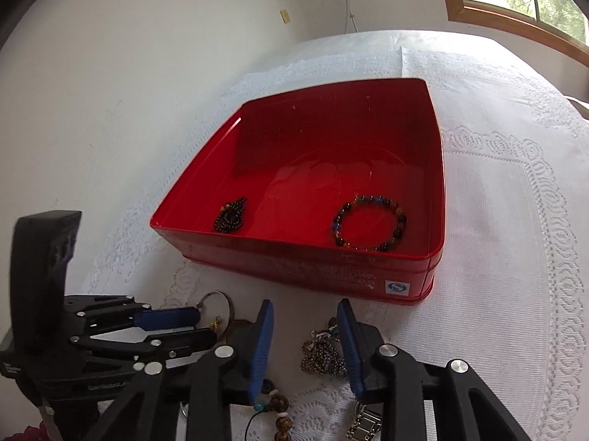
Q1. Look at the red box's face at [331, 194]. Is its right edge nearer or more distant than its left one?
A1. Nearer.

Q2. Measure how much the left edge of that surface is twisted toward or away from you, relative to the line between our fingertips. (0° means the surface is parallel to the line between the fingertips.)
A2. Away from me by 19°.

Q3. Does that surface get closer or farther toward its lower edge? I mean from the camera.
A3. Closer.

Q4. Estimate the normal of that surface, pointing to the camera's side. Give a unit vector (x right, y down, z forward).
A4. x=-0.35, y=-0.60, z=-0.72

